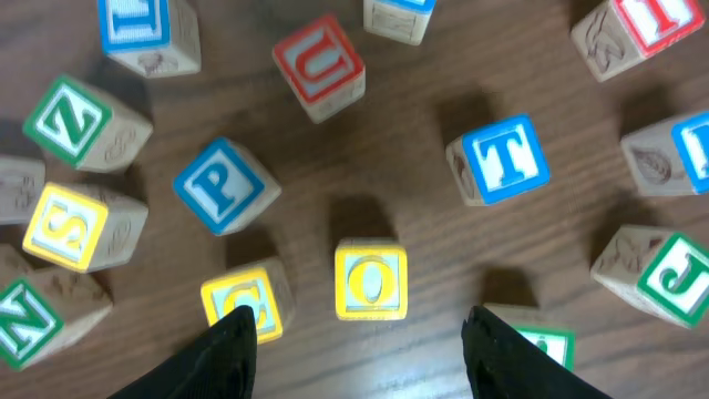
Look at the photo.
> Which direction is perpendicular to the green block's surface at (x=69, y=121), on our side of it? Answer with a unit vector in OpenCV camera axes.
(-0.02, 0.00, -1.00)
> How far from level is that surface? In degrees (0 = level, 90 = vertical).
1 deg
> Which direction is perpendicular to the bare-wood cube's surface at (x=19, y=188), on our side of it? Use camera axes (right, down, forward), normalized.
(1.00, 0.10, -0.01)
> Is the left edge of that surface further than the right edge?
no
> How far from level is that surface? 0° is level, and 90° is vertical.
89 deg
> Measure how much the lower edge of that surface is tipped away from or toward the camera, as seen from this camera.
7 deg away
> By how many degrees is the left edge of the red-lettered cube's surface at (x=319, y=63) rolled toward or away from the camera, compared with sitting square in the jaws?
1 deg away
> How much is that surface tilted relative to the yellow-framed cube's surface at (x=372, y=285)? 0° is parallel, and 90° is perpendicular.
1 deg
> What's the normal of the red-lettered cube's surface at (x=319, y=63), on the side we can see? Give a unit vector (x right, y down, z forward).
(-0.03, 0.01, -1.00)
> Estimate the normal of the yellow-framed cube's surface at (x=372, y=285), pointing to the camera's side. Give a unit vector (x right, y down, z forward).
(-0.02, 0.00, -1.00)
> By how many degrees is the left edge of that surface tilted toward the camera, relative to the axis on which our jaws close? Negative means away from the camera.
-1
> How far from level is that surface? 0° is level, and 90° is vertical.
1 deg
